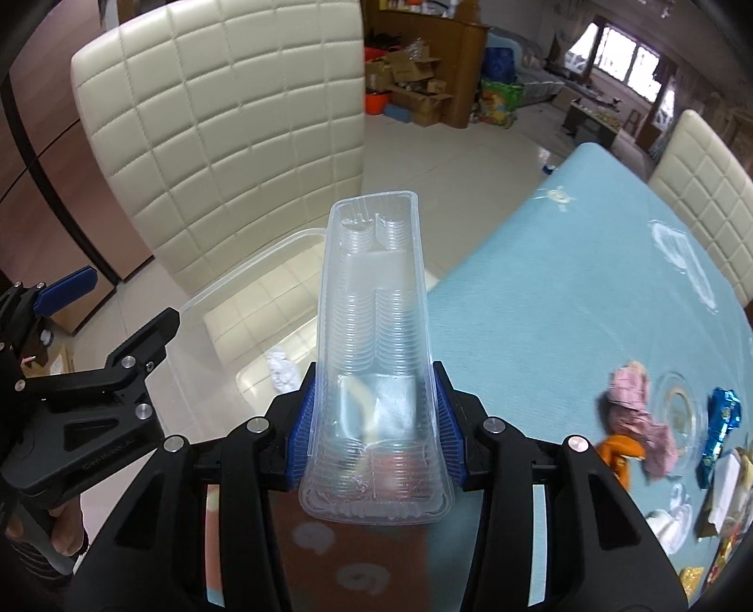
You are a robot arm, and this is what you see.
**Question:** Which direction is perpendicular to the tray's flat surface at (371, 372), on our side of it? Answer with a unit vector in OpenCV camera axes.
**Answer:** x=-0.04, y=-0.54, z=-0.84

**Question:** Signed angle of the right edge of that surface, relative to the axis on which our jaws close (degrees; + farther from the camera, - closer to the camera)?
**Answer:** -3

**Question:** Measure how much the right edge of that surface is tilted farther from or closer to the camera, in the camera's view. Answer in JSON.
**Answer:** {"direction": "closer", "degrees": 3}

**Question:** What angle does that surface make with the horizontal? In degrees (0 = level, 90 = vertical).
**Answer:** 6 deg.

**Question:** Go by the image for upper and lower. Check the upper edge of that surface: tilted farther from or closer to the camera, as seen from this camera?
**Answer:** Farther.

